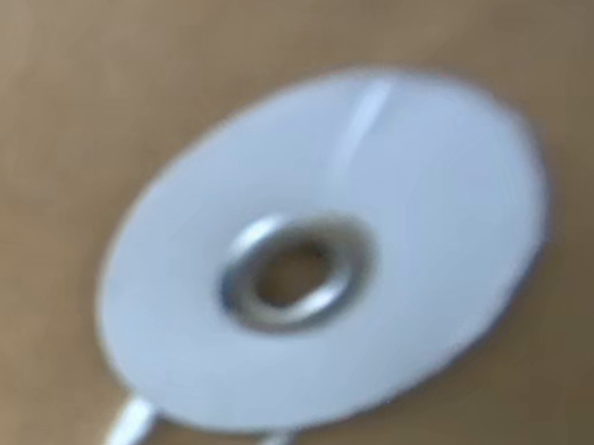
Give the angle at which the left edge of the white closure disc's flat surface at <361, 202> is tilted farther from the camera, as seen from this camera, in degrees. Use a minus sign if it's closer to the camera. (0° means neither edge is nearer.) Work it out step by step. Normal (right, down, forward): [0.25, 0.31, -0.92]
Result: -18
